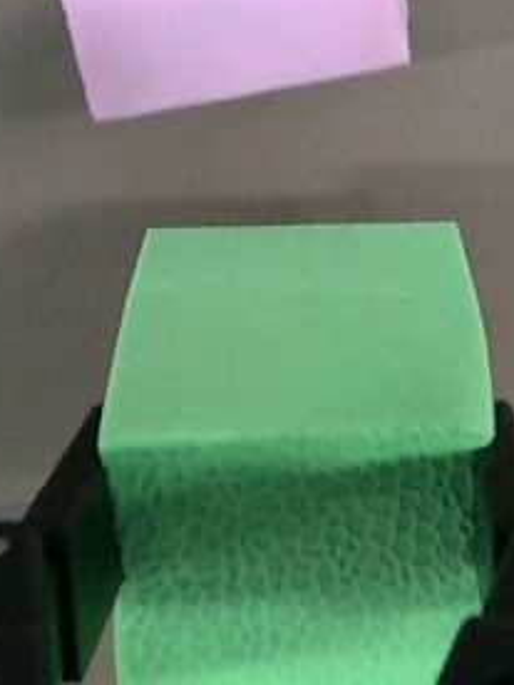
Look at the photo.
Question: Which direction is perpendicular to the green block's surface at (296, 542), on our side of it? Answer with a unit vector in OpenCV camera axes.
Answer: x=-0.07, y=0.45, z=-0.89

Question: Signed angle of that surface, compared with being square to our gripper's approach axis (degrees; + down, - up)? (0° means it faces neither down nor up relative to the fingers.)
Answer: 6

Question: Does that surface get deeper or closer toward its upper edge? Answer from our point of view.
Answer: Closer.

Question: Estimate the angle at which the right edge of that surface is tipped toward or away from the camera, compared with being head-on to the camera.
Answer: 2 deg toward.

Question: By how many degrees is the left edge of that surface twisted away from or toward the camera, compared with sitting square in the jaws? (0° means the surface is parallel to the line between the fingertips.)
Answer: 1 deg toward.

